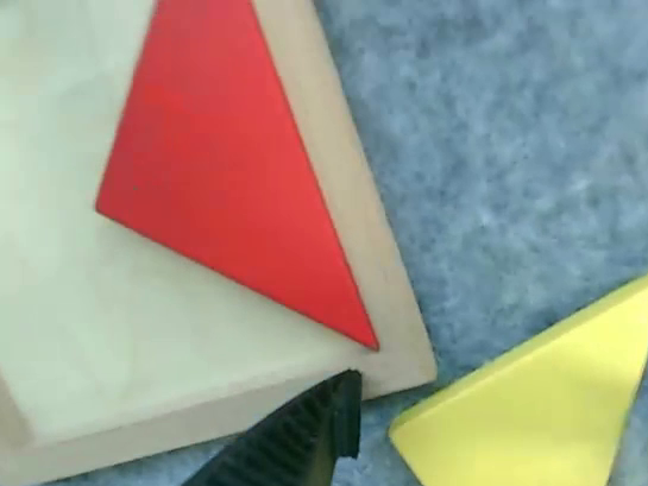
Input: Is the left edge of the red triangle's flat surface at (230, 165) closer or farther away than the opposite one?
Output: Farther away
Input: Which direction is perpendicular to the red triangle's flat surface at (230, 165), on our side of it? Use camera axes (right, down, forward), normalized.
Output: x=-0.25, y=0.18, z=-0.95
